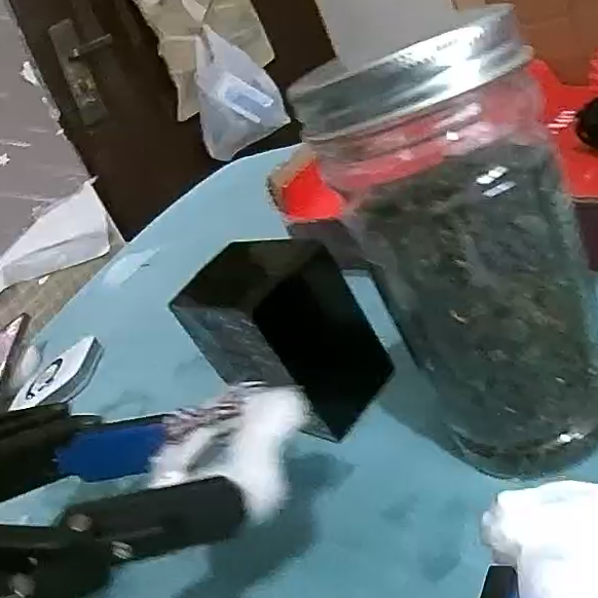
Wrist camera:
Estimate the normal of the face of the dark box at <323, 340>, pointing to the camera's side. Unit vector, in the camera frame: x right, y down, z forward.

x=0.57, y=0.06, z=-0.82

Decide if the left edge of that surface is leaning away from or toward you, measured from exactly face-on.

Toward me.

